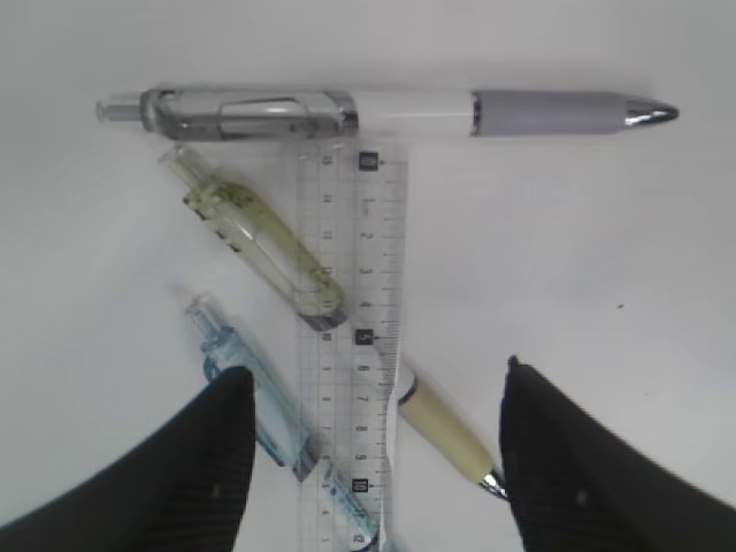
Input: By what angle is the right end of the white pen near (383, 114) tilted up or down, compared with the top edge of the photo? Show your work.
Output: Ends: right (677, 115); left (97, 111)
Result: 0 degrees
